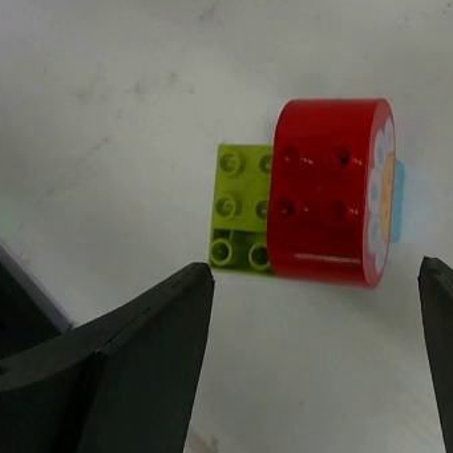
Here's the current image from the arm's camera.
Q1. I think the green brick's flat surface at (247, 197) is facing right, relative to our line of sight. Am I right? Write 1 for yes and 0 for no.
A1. 0

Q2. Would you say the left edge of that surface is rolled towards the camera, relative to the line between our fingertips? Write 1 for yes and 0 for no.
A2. 0

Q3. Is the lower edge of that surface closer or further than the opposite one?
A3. Closer

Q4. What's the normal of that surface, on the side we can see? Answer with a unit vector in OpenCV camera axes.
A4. (-0.53, -0.14, -0.84)

